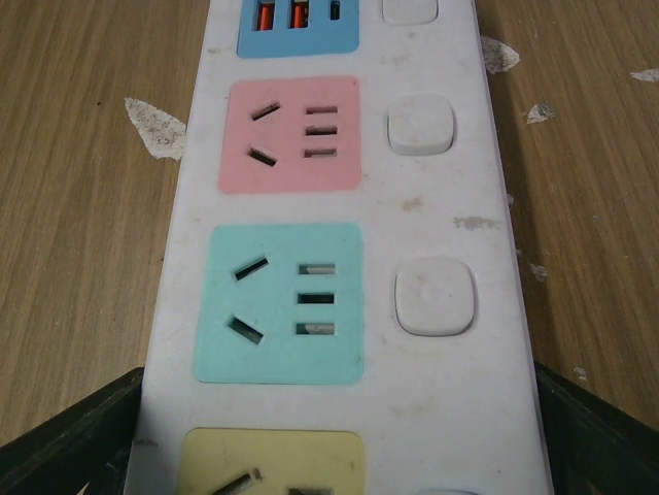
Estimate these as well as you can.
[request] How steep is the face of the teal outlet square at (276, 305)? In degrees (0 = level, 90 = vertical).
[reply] 2 deg
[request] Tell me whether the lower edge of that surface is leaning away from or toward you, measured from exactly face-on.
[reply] Toward
